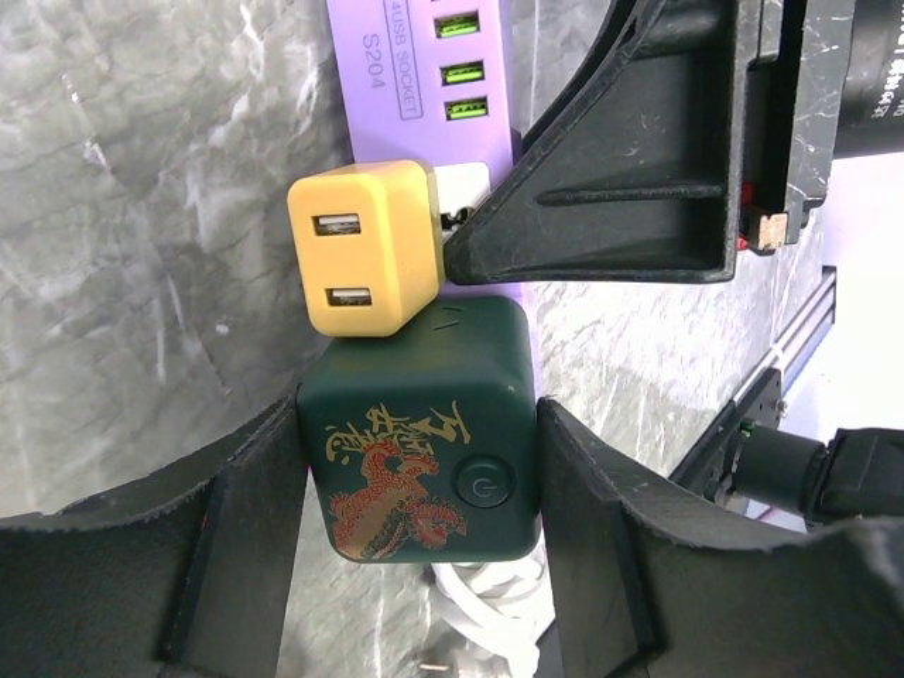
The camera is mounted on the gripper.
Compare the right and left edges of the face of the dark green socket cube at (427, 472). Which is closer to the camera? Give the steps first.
Normal (right, down, forward): [-0.12, 0.30, -0.95]
Result: Right
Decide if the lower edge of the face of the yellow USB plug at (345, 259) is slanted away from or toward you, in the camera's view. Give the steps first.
Normal (right, down, forward): [-0.16, 0.35, -0.92]
Result: Away
